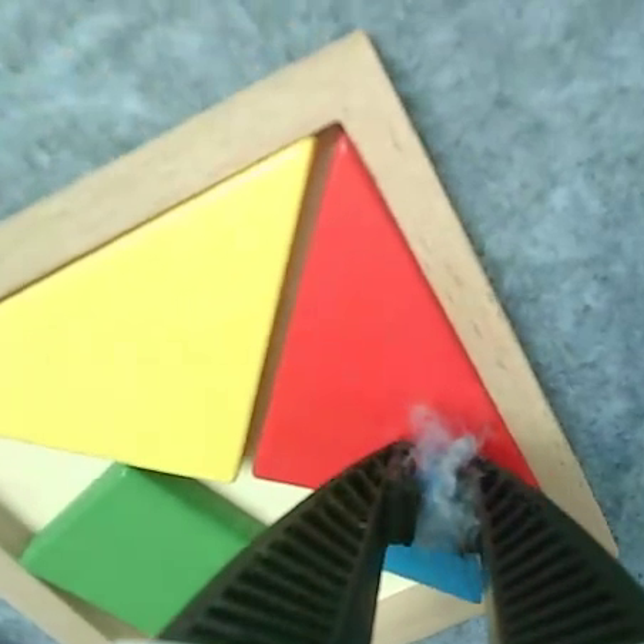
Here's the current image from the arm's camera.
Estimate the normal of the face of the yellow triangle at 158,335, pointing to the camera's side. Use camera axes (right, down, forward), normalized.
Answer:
x=-0.11, y=0.41, z=-0.90
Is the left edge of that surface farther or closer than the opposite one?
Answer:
farther
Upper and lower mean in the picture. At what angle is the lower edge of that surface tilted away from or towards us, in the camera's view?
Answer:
27 deg away
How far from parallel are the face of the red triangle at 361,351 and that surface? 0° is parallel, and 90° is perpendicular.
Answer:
2 deg
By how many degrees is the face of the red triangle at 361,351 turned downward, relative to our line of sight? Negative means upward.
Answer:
29
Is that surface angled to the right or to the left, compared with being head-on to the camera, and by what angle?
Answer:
5 deg left
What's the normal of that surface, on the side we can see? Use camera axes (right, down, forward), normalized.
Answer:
x=-0.12, y=0.45, z=-0.88
